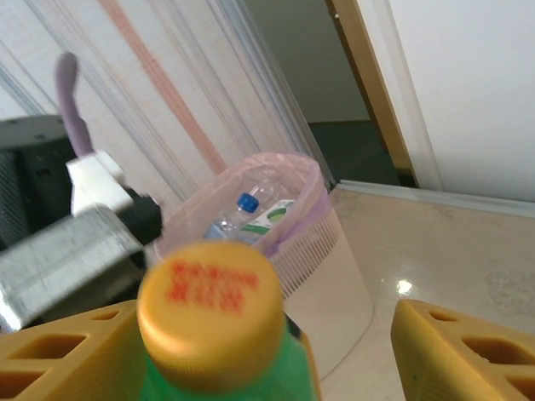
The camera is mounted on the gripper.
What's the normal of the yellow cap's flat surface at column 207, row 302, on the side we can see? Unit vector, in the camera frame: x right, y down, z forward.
(-0.04, -0.71, -0.70)
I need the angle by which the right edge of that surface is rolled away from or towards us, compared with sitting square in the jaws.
1° towards us
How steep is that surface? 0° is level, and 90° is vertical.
28°
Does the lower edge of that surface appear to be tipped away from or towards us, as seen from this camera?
towards us
